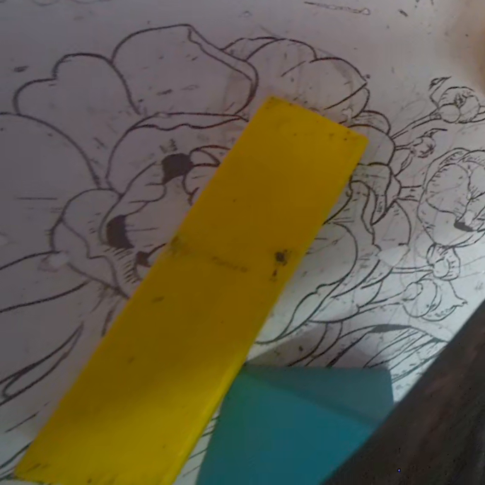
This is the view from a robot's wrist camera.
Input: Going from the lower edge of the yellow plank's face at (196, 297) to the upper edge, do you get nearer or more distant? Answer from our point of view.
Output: nearer
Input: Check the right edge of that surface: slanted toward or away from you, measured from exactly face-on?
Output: toward me
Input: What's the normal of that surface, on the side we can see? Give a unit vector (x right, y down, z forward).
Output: (-0.23, 0.09, -0.97)
